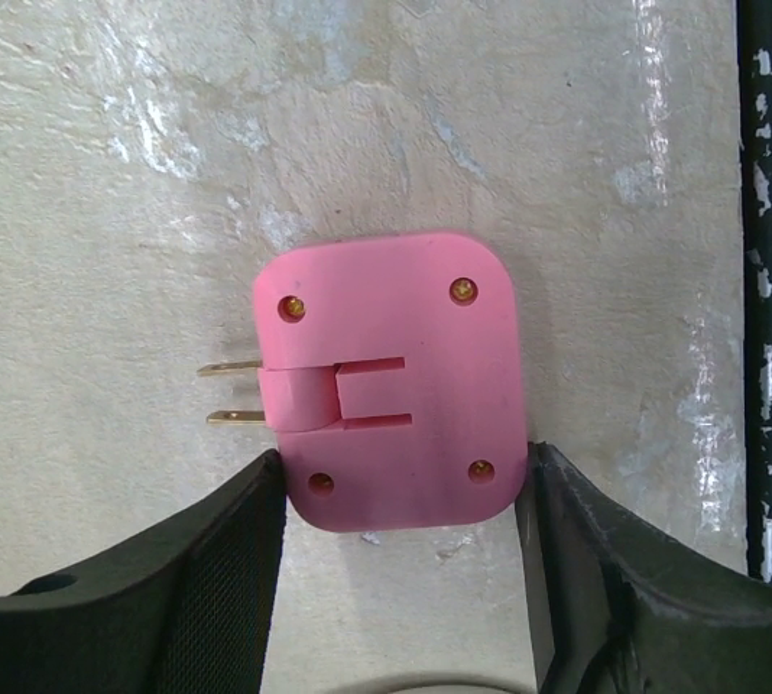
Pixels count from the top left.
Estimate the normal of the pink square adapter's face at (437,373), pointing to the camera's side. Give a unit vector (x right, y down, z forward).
(-0.10, 0.18, -0.98)
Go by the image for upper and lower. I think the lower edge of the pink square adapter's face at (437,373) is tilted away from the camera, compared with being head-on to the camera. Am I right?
Yes
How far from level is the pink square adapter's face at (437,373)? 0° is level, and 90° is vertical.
5 degrees
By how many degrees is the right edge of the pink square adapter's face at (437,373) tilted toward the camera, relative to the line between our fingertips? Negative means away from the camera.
0
